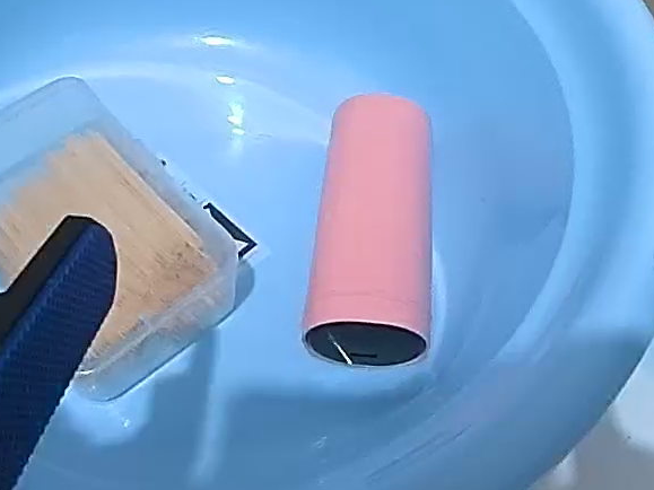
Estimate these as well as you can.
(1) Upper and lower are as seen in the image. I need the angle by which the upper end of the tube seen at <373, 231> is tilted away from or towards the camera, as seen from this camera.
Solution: Away by 33 degrees.
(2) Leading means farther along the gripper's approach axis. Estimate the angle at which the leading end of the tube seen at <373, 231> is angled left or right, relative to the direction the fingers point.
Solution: Right by 3 degrees.
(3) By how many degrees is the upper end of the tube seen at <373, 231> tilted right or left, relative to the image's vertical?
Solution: Right by 5 degrees.
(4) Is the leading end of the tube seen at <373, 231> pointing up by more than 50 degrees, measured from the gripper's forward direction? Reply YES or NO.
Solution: NO
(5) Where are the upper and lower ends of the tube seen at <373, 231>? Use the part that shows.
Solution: <384, 94> and <362, 366>
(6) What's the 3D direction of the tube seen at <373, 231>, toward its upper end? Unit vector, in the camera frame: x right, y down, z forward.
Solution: x=0.11, y=-0.86, z=0.51
